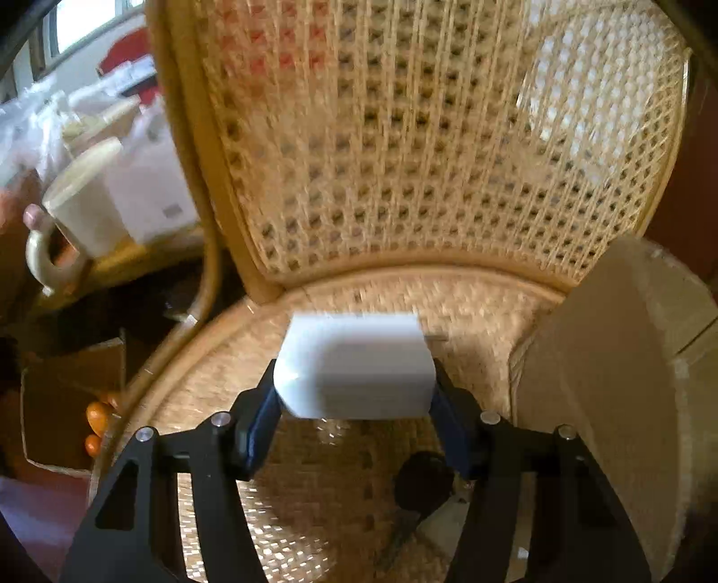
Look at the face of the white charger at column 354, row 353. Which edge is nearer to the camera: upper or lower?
the lower edge

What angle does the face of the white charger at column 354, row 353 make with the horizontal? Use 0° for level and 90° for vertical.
14 deg

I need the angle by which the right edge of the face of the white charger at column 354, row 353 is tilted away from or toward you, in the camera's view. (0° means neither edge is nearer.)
2 deg away from me

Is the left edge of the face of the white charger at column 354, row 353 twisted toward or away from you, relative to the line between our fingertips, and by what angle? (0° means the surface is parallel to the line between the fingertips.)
1 deg toward me

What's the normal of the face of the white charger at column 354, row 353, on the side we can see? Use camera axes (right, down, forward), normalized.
(0.04, -0.80, -0.61)

